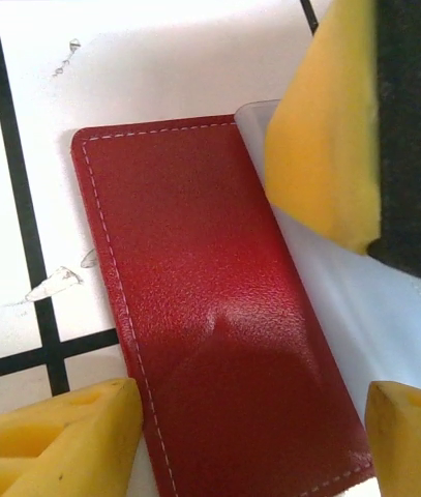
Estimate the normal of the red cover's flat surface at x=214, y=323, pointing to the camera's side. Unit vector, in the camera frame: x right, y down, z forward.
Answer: x=0.16, y=-0.27, z=-0.95
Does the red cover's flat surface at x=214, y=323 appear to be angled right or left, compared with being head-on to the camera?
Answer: right
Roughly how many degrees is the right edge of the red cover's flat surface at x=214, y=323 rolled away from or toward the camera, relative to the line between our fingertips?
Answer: 15 degrees away
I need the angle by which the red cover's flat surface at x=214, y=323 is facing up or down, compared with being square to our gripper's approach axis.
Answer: 42 degrees up
